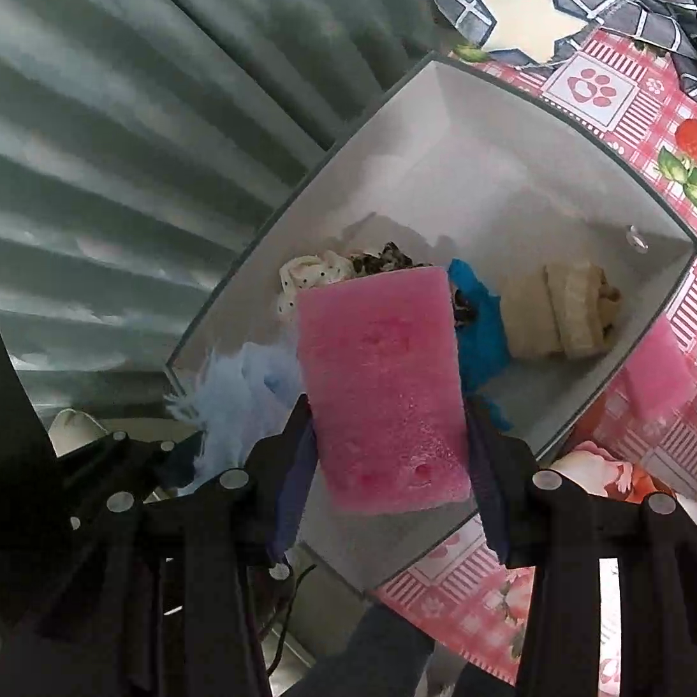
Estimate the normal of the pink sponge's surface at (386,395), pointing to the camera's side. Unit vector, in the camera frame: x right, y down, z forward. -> (-0.18, 0.16, -0.97)
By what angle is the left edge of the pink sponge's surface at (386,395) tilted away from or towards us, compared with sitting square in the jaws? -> Away by 4 degrees.
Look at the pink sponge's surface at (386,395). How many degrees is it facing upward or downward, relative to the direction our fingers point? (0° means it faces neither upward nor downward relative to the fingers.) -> Up by 12 degrees.
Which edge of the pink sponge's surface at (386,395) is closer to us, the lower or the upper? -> Upper.
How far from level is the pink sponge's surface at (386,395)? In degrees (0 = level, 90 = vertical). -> 15 degrees.
